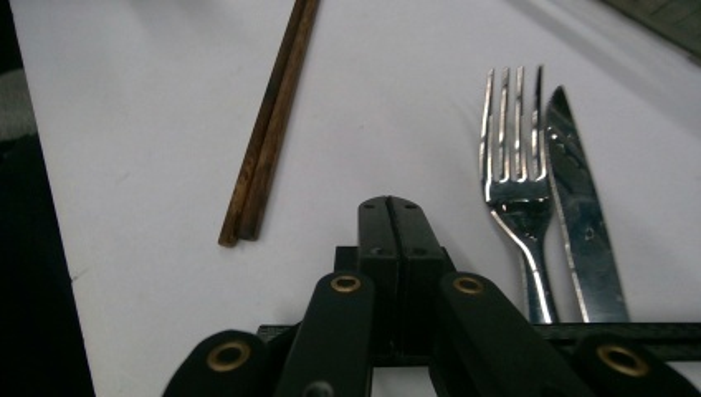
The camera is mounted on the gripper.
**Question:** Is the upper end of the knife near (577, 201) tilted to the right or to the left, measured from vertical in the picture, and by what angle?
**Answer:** 12 degrees left

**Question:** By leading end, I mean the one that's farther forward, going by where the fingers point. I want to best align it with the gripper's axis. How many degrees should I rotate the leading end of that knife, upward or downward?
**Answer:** Turn it 44 degrees down

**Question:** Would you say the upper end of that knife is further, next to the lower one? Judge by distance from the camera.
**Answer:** Yes

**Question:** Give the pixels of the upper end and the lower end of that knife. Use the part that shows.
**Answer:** (552, 89) and (603, 321)

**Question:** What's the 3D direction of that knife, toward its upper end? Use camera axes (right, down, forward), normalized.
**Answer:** (0.10, -0.88, 0.47)

